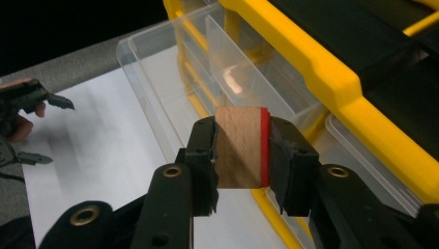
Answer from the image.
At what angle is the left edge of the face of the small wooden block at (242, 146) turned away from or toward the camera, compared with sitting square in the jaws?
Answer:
6° away from the camera
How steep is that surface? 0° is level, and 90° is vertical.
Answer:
28°
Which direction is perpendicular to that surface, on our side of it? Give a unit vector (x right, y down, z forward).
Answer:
(-0.09, -0.03, -1.00)
